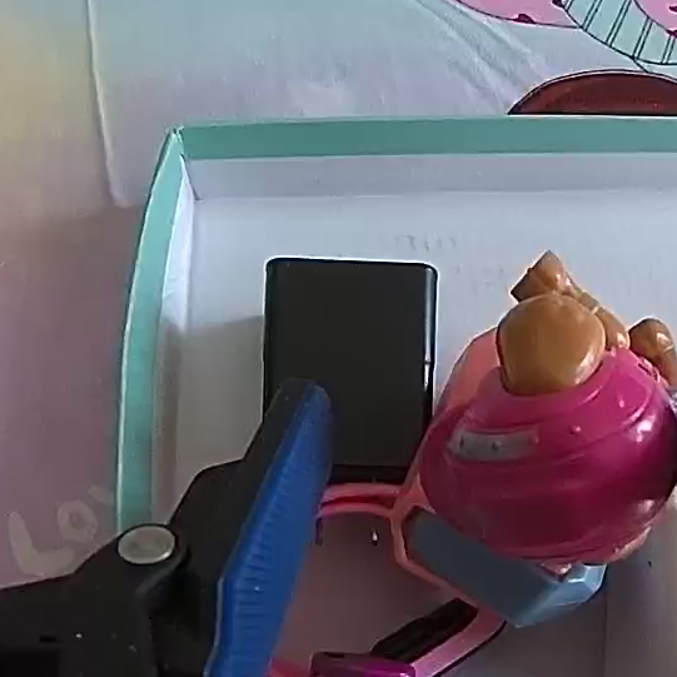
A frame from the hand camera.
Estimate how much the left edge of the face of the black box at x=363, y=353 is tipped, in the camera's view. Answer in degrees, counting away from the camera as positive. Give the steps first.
Normal (right, down, forward): (-0.02, -0.37, -0.93)
Result: 0
